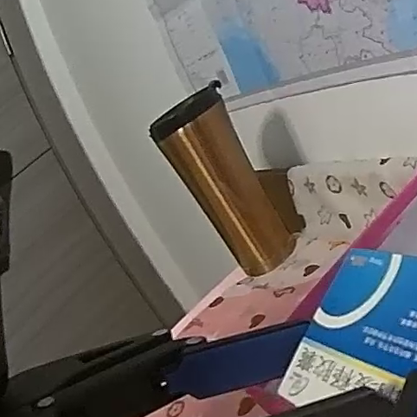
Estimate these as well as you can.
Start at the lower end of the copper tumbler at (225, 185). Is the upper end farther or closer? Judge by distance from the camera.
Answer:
Closer
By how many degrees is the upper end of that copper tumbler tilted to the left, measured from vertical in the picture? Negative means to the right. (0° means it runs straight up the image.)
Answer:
30
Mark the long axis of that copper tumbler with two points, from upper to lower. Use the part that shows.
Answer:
(180, 102) and (275, 267)
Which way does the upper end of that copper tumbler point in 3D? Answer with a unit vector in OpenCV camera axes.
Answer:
x=-0.53, y=-0.80, z=-0.29
